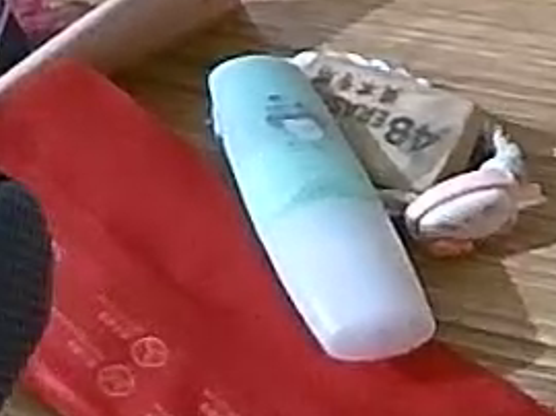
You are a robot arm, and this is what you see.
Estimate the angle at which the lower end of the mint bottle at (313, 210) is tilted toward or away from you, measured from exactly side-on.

36° toward

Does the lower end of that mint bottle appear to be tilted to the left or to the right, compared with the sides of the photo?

right

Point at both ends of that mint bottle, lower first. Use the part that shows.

(396, 360) and (235, 57)

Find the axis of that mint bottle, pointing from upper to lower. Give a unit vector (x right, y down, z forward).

[0.36, 0.72, -0.59]

